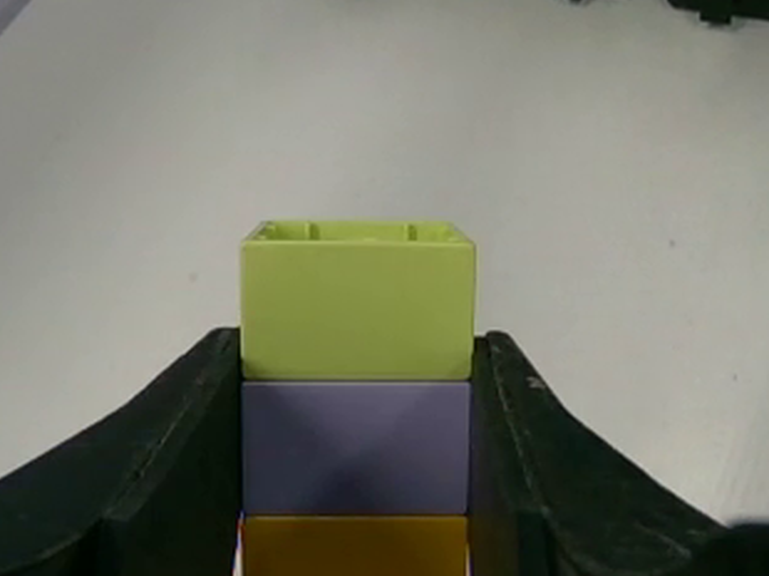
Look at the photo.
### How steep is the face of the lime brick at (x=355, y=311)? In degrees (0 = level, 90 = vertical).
42°

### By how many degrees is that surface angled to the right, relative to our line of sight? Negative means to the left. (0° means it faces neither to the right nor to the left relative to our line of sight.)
-2

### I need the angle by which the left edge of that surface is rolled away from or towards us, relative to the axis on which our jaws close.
0°

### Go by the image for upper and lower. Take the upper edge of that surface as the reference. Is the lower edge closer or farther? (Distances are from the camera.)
farther

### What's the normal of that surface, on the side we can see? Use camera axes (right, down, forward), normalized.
[0.00, 0.18, -0.98]

